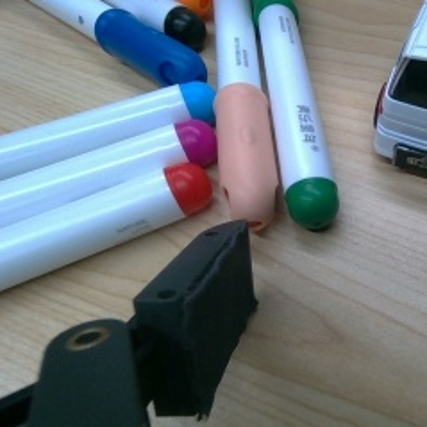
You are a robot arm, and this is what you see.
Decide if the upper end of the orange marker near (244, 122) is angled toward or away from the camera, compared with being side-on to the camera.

Away from the camera

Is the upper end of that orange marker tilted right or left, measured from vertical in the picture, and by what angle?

7 degrees left

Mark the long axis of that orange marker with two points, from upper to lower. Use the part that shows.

(230, 0) and (256, 229)

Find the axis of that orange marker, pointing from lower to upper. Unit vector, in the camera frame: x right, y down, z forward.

(-0.05, -0.86, 0.50)

